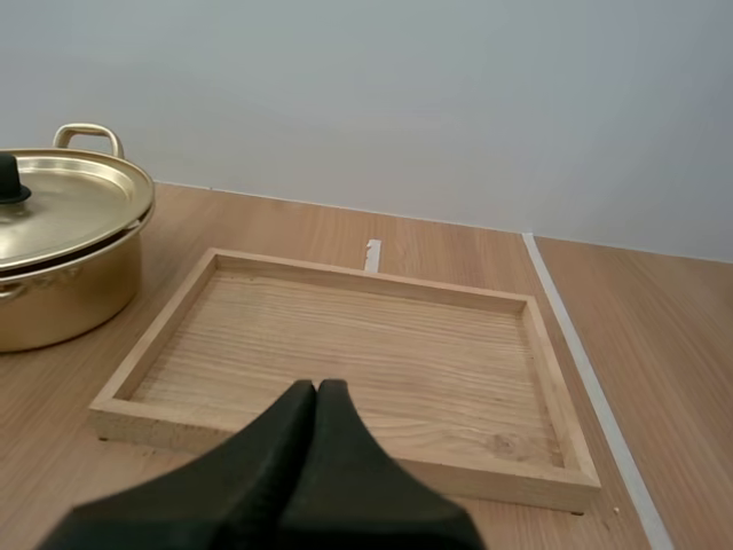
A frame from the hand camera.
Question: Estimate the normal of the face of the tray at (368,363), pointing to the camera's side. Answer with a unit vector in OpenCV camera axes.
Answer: x=0.11, y=-0.81, z=-0.58

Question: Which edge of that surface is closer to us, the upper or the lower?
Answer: the lower edge

